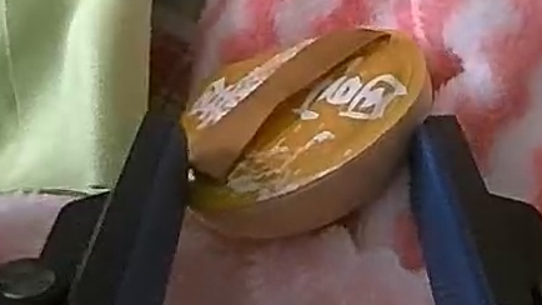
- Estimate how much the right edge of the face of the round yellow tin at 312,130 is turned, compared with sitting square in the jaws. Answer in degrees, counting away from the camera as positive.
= -21
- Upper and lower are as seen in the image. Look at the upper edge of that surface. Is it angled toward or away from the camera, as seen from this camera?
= away
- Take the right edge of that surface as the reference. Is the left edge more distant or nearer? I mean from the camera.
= more distant
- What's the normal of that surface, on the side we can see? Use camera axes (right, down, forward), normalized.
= x=-0.37, y=-0.64, z=-0.68
